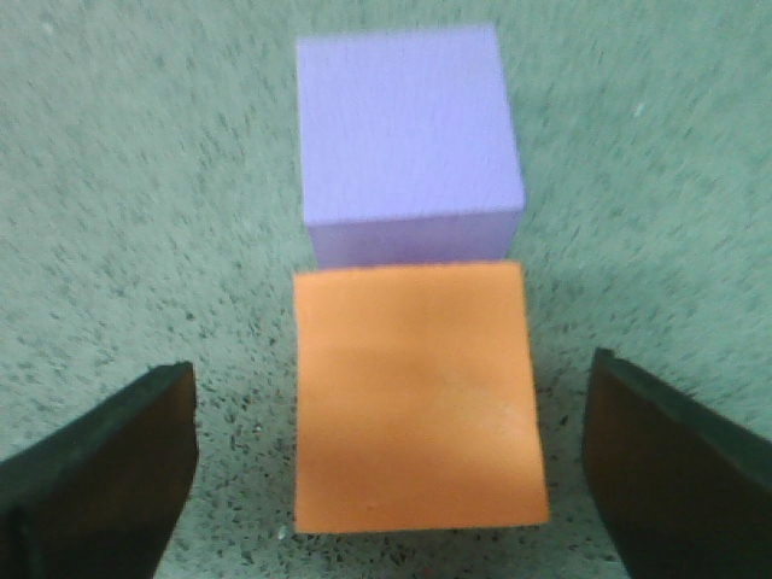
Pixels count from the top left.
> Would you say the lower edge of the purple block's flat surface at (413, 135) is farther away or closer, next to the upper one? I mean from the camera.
Closer
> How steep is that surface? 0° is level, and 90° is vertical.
2 degrees
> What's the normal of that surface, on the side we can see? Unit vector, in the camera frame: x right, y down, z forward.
(-0.03, -0.30, -0.95)
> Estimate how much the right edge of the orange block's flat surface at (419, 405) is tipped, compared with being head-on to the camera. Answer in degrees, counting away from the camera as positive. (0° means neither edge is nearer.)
0
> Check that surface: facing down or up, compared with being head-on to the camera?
Up
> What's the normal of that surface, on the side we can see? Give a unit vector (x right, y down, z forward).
(-0.04, -0.36, -0.93)
